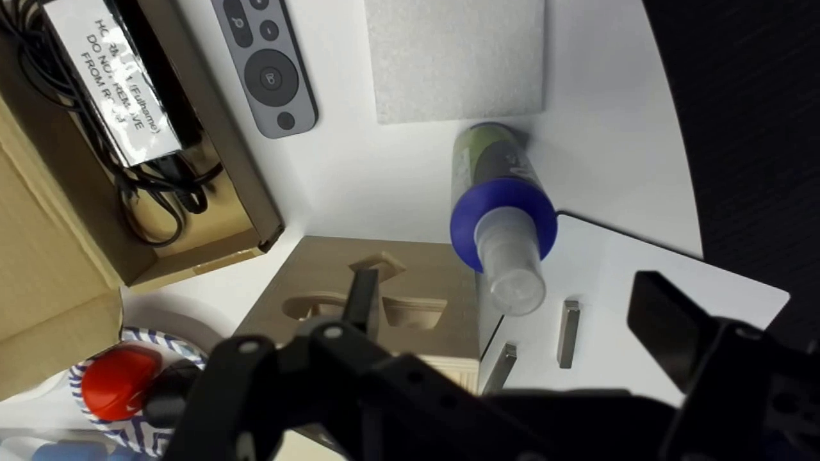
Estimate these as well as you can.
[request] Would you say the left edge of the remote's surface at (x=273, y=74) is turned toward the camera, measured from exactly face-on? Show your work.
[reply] Normal (right, down, forward): x=-0.08, y=0.41, z=-0.91
Result: no
